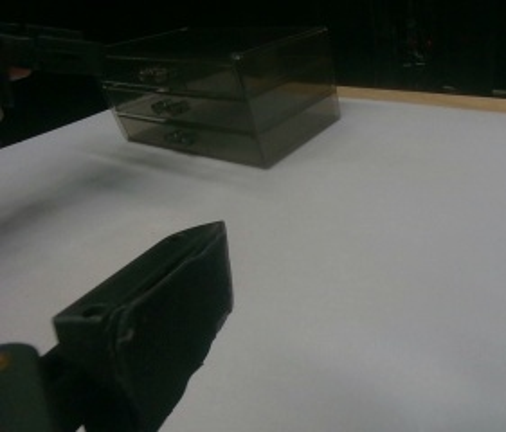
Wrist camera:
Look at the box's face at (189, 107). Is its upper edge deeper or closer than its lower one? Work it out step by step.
Normal (right, down, forward): (-0.67, 0.53, -0.52)
Result: closer

